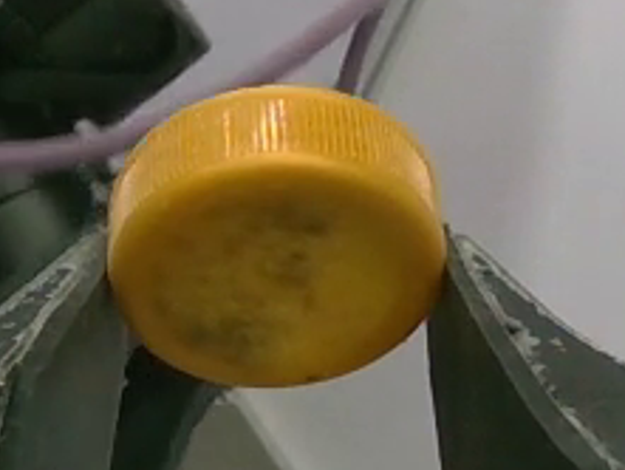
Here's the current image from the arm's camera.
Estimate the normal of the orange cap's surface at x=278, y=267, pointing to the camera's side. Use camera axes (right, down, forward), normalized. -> x=0.02, y=0.59, z=-0.81
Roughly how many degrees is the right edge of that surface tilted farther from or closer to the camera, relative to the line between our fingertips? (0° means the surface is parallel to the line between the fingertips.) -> 0°
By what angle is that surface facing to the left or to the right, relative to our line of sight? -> 0°
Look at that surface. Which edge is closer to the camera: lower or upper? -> upper
